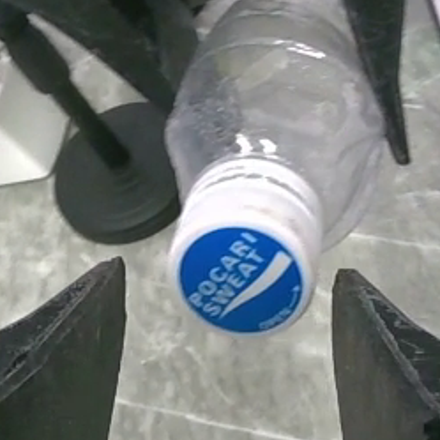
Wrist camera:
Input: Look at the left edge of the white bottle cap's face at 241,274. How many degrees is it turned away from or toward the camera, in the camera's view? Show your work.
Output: Normal (right, down, forward): [-0.17, 0.46, -0.87]
Result: 10 deg away
